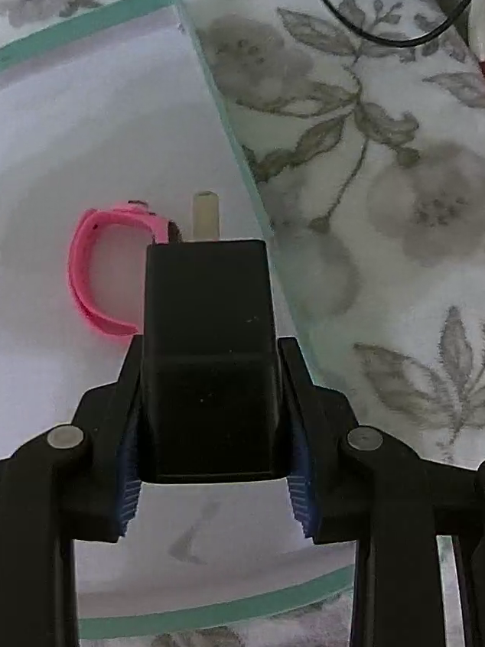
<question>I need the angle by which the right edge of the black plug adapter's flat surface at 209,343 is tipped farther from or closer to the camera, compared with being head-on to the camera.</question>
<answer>8° farther.</answer>
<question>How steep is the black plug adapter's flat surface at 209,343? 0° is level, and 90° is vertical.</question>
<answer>17°.</answer>
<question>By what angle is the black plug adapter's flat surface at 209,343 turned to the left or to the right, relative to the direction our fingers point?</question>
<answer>11° right.</answer>
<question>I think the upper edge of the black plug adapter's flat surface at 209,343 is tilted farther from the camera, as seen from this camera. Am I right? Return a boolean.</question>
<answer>True</answer>
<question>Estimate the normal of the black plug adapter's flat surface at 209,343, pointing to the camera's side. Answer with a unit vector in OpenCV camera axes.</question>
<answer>x=0.20, y=-0.30, z=-0.93</answer>
